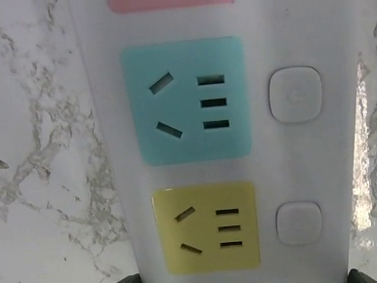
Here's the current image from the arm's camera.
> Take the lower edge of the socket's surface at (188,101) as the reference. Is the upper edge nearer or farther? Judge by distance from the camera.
nearer
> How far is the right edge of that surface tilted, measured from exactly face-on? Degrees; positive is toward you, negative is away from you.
6
